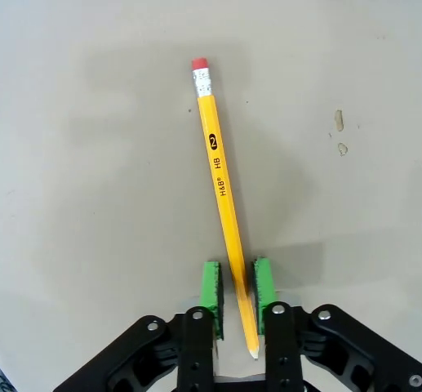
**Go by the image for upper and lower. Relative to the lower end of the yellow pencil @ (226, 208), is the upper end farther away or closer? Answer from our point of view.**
Closer.

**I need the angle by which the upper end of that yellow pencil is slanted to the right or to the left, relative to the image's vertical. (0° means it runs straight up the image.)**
11° left.

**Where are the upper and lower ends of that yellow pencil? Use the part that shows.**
(198, 58) and (255, 358)

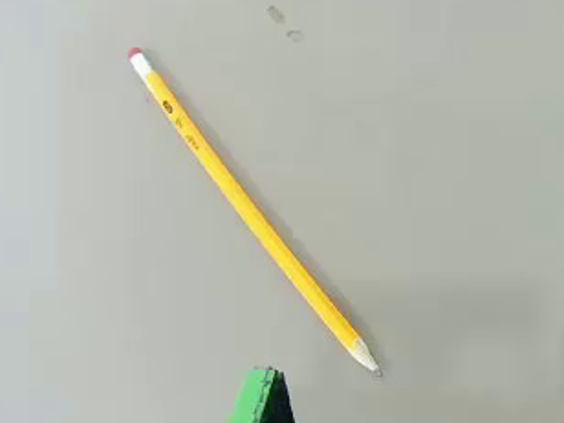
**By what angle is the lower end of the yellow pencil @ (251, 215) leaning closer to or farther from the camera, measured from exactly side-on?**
21° closer.

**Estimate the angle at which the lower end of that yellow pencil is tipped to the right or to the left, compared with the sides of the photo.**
37° right.

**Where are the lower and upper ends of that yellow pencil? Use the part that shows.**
(379, 374) and (131, 49)

